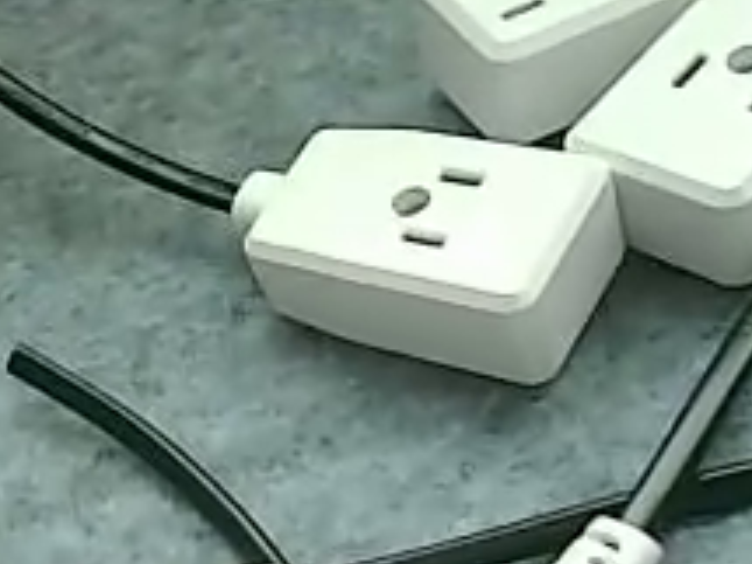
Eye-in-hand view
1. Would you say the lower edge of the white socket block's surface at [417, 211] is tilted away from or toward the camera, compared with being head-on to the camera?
Toward.
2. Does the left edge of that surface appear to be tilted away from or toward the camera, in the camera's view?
Away.
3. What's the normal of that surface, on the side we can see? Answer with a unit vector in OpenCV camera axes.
[-0.27, -0.66, -0.70]
